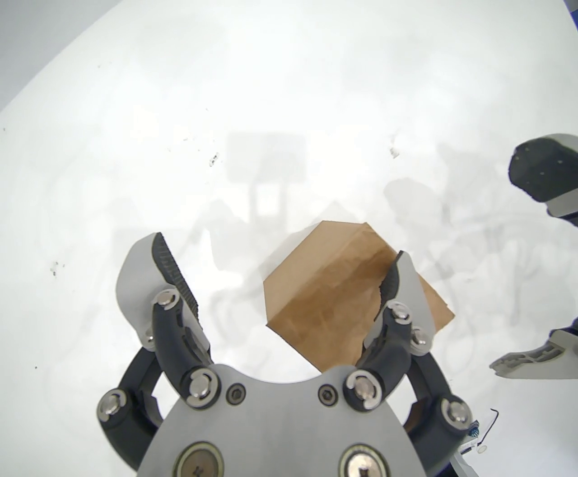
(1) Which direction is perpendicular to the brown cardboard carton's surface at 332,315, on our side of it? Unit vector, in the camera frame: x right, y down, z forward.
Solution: x=0.13, y=0.08, z=-0.99
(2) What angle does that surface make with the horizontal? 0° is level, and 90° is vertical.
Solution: 4 deg.
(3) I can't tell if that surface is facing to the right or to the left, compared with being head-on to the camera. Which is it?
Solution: Right.
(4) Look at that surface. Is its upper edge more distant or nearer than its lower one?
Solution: Nearer.
